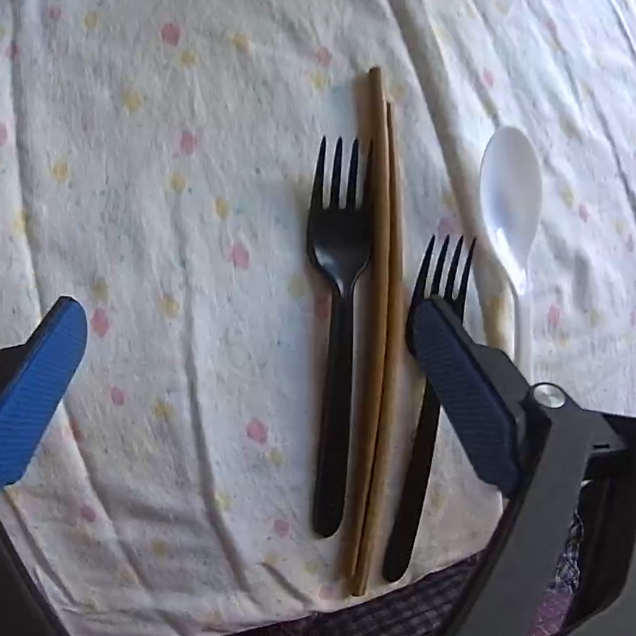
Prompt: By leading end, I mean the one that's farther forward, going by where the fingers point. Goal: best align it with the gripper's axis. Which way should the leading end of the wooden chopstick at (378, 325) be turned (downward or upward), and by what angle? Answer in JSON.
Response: {"turn": "down", "degrees": 64}

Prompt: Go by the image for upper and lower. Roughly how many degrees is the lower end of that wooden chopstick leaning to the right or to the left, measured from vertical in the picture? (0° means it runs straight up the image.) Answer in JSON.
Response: {"direction": "left", "degrees": 3}

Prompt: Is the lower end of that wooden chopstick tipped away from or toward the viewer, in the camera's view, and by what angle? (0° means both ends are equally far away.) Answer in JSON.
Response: {"direction": "away", "degrees": 10}

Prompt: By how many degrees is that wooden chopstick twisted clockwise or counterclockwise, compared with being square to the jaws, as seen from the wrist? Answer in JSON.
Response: {"direction": "CW", "degrees": 3}

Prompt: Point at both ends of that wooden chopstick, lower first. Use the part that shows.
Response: (347, 576) and (377, 67)

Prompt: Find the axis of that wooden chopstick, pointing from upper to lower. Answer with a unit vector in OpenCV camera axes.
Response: x=-0.04, y=0.99, z=0.11

